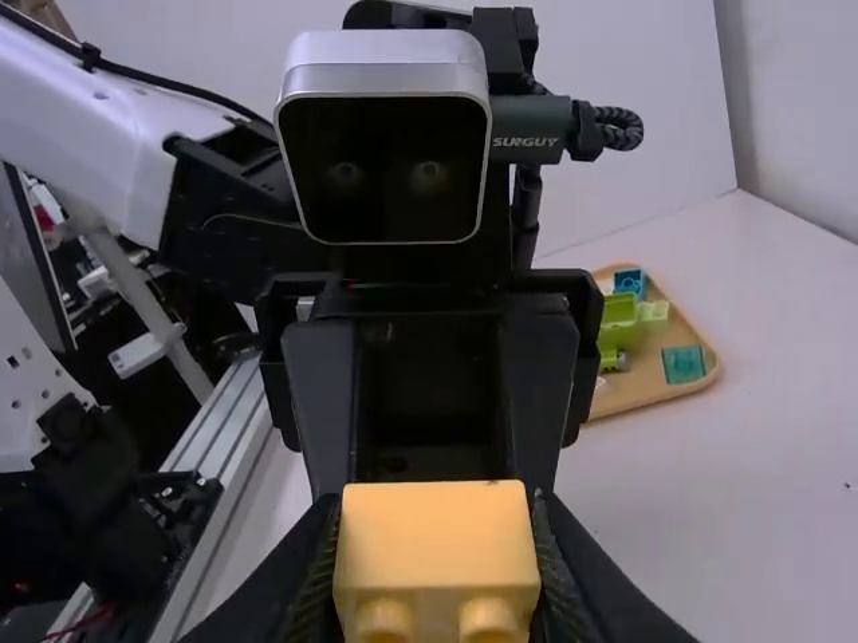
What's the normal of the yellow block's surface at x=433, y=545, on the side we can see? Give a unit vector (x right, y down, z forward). [-0.03, -0.77, -0.64]
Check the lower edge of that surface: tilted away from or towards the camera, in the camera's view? towards the camera
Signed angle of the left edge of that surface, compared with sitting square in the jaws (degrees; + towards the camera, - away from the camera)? -1
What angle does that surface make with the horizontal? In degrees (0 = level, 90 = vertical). 23 deg
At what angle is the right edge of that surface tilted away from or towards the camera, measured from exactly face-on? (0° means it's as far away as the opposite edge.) 1 deg towards the camera
